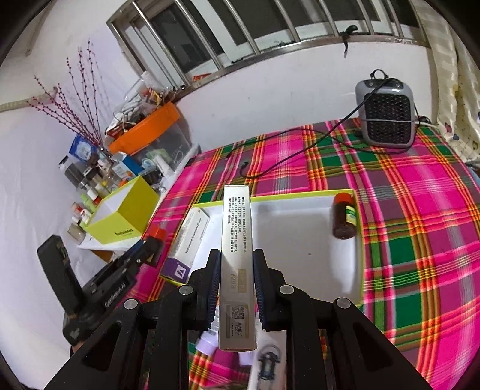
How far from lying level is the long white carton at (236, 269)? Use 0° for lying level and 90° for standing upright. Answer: 8 degrees.
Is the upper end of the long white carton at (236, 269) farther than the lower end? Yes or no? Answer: Yes.
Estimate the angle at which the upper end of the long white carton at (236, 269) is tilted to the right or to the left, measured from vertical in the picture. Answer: 0 degrees.
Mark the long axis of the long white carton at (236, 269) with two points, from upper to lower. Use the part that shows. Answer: (236, 185) and (237, 351)
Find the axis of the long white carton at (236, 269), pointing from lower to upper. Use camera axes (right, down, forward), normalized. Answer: (-0.01, -0.76, 0.65)
